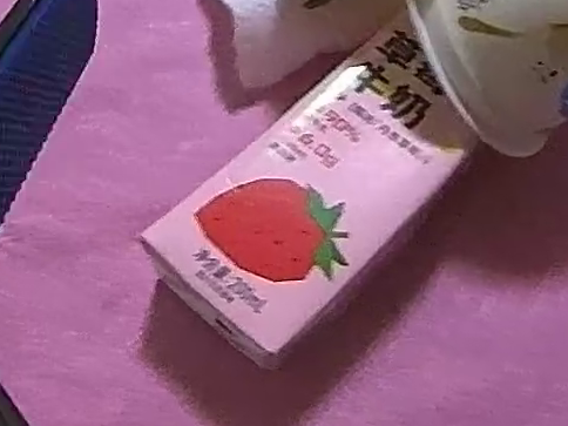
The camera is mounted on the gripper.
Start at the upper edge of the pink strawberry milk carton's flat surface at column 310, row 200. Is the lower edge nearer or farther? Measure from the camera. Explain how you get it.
Normal (right, down, forward): (0.06, -0.34, -0.94)
Result: nearer
